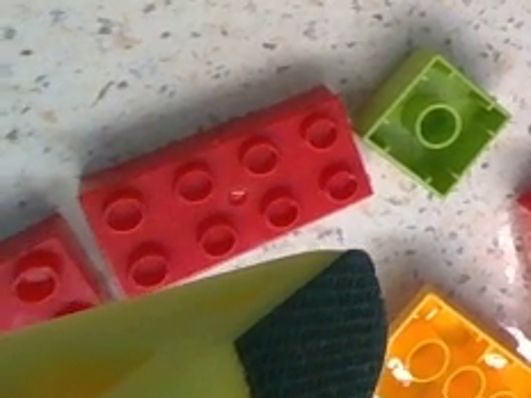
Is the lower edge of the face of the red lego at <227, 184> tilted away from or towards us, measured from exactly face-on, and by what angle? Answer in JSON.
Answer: {"direction": "away", "degrees": 13}
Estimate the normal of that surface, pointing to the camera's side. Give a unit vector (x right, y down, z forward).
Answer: [0.13, 0.25, -0.96]
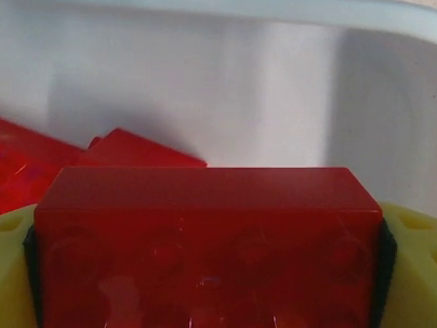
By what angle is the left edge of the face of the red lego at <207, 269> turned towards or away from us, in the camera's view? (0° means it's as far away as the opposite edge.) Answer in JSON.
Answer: {"direction": "towards", "degrees": 1}
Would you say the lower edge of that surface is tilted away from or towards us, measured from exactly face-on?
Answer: away
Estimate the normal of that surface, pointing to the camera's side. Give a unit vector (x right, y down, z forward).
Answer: [0.04, 0.28, -0.96]
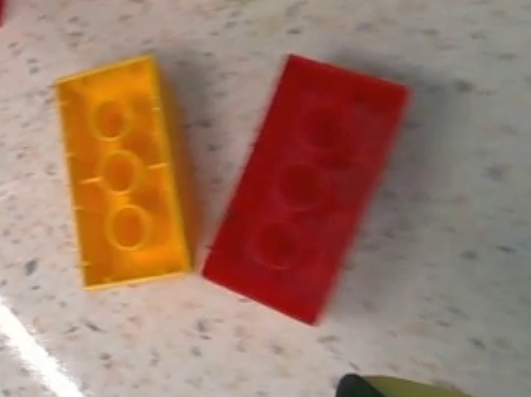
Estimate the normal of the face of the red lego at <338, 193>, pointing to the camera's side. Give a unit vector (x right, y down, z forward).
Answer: [-0.18, -0.12, -0.98]
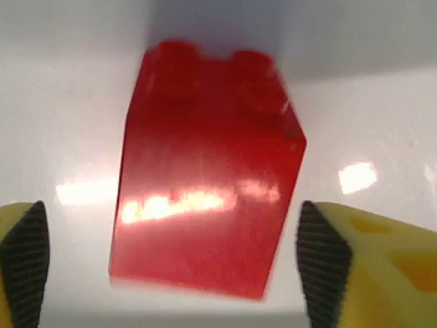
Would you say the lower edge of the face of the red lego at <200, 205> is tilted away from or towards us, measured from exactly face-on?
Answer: away
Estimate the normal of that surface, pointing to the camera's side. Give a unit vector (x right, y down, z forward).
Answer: [0.02, 0.56, -0.83]
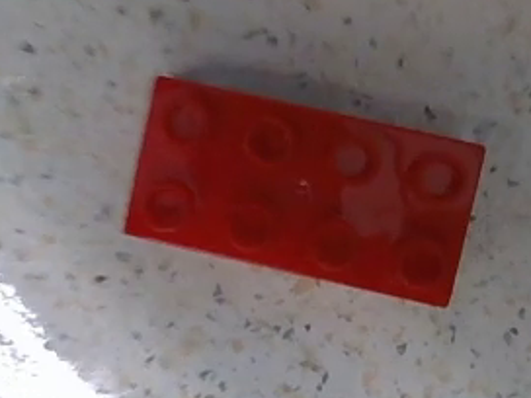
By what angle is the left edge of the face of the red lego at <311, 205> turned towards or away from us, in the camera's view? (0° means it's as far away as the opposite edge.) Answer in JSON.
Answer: {"direction": "towards", "degrees": 5}
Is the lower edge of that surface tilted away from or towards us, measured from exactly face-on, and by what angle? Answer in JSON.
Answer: {"direction": "away", "degrees": 4}
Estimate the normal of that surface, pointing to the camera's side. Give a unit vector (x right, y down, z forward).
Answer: [0.02, 0.06, -1.00]
